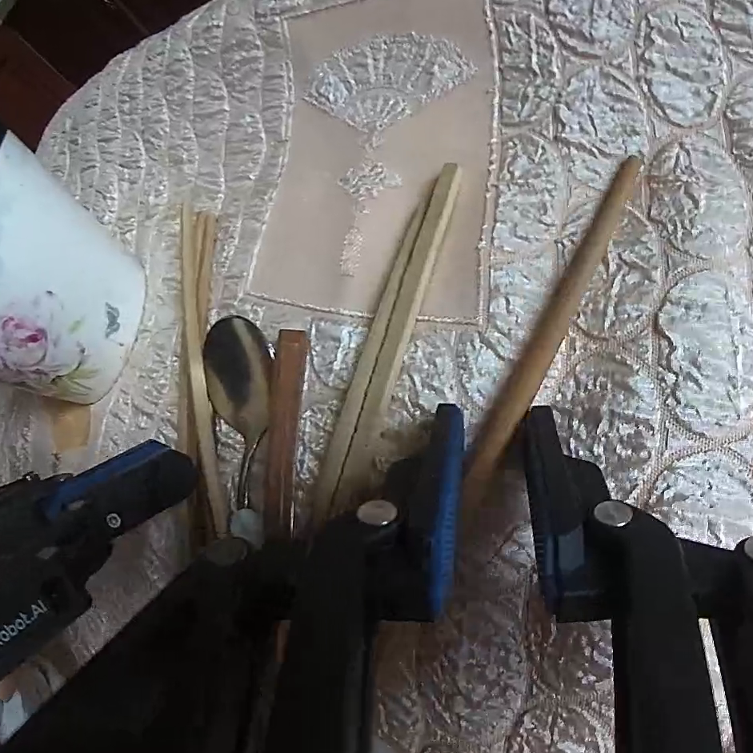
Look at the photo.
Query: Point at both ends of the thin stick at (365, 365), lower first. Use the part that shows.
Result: (315, 529) and (423, 203)
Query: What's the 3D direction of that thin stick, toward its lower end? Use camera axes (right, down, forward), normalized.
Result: x=-0.31, y=0.95, z=-0.07
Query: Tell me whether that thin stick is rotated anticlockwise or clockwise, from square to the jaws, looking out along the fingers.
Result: clockwise
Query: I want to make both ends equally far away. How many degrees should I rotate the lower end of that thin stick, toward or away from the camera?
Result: turn it away from the camera by 5 degrees
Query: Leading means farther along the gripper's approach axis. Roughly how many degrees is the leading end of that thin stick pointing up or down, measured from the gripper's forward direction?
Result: up by 57 degrees
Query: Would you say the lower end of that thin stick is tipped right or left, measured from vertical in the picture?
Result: left
